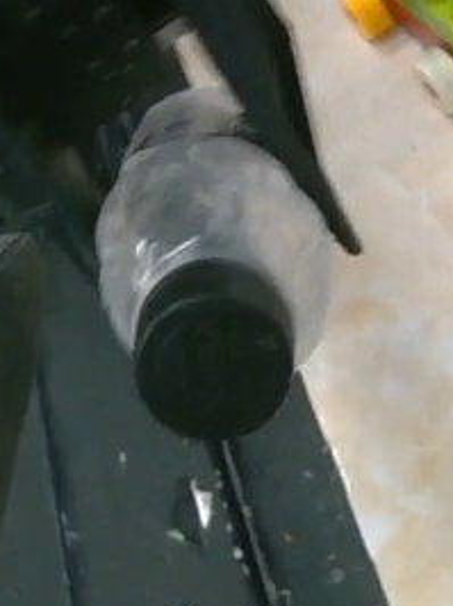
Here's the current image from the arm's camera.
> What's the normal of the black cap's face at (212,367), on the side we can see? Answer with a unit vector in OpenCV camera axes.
x=0.00, y=0.29, z=-0.96
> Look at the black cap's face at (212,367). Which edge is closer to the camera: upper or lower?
upper
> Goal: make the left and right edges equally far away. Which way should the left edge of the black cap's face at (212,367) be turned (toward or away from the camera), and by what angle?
turn it toward the camera by 1 degree
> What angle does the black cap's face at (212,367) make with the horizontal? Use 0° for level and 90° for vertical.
52 degrees
